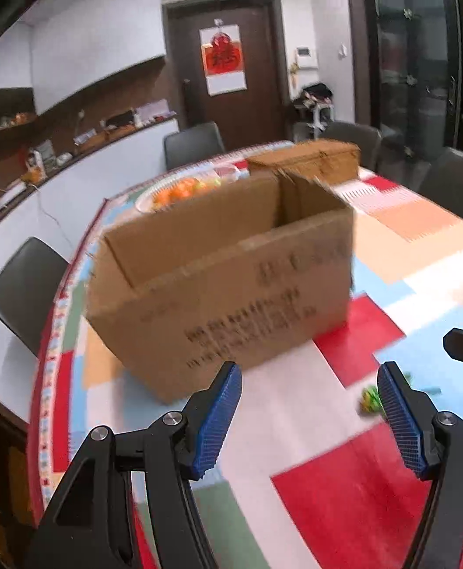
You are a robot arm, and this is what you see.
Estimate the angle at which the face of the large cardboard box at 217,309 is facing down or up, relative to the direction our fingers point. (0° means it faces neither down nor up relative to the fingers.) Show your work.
Normal (right, down, forward): x=0.28, y=0.58, z=-0.77
Fingers: x=0.27, y=-0.22, z=0.94
Result: down by 29°

